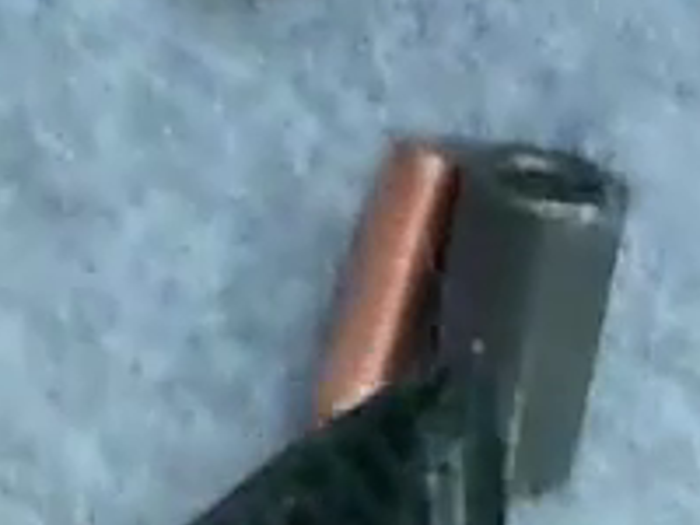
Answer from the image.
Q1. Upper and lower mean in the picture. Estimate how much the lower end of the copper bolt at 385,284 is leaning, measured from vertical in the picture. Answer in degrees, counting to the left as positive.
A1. 17

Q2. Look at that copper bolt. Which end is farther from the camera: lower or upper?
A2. lower

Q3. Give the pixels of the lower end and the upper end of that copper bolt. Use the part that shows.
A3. 341,428 and 427,143

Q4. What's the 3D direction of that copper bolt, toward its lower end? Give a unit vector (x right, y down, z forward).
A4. x=-0.26, y=0.91, z=0.32

